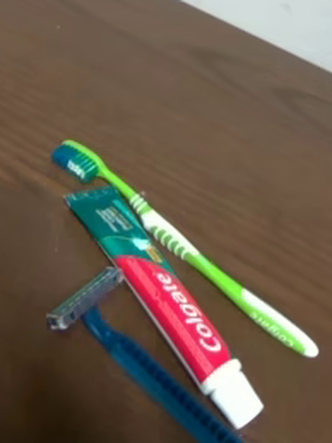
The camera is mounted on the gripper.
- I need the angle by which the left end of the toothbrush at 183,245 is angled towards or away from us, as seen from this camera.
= Away by 10 deg.
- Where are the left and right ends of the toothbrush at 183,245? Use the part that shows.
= 63,140 and 313,360
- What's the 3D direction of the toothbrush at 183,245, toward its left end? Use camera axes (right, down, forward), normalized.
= x=-0.74, y=-0.64, z=0.21
